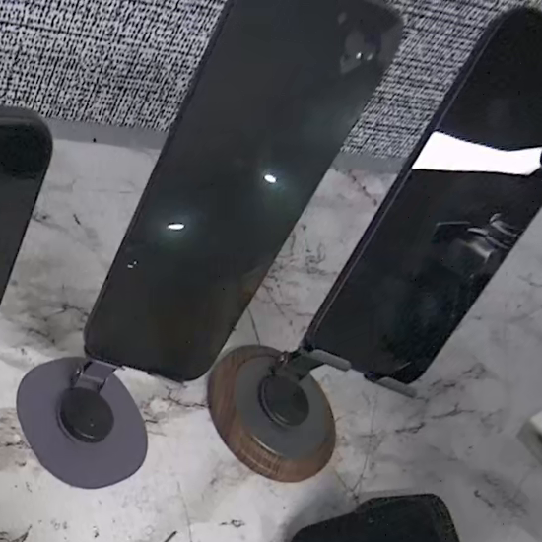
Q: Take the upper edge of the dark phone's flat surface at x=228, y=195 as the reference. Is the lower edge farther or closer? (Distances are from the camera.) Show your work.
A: Normal (right, down, forward): (0.35, 0.38, -0.86)
Result: Farther
